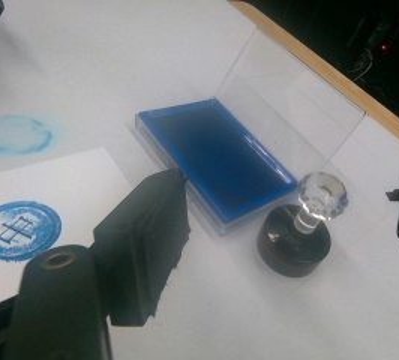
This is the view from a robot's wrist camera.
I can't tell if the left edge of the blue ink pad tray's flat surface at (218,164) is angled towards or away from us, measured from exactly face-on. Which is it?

Towards

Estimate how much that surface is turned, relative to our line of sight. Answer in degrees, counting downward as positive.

-46

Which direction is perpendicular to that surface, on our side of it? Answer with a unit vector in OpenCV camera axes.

[0.16, -0.67, -0.73]

